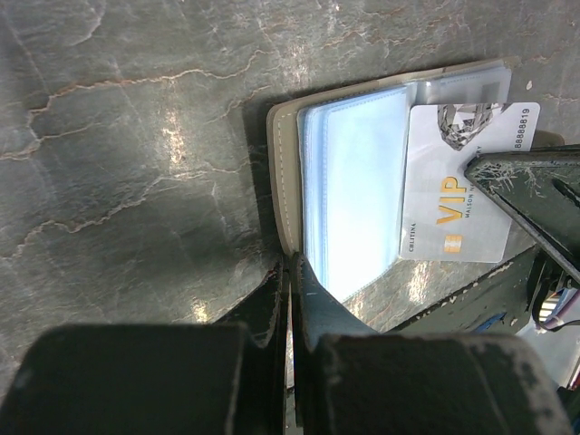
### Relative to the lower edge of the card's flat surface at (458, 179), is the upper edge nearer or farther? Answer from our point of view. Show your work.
Normal (right, down, forward): (-0.17, 0.45, -0.88)
Result: nearer

